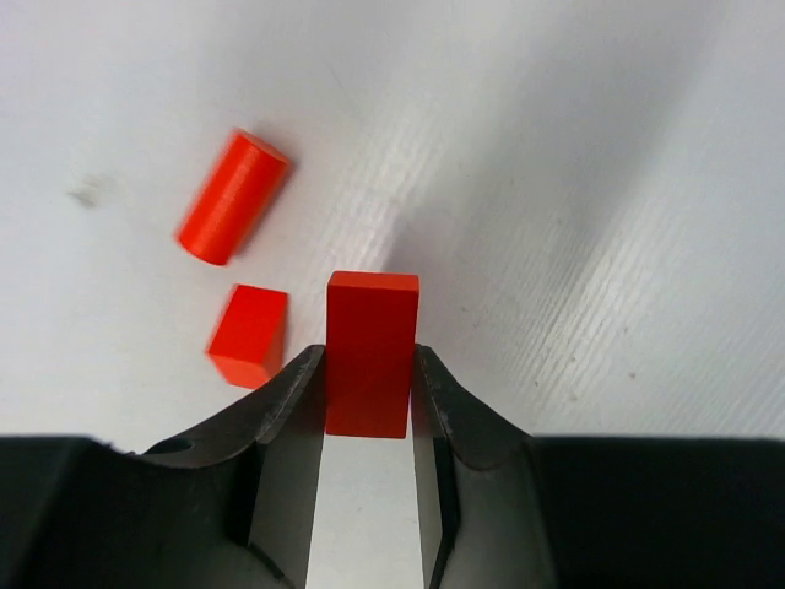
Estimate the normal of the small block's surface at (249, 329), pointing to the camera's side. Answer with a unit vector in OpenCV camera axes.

[0.02, -0.51, -0.86]

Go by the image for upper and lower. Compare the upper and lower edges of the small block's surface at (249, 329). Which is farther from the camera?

upper

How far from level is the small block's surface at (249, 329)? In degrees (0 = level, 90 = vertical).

42 degrees

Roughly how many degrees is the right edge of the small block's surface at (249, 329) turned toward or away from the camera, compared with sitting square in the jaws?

1 degree away

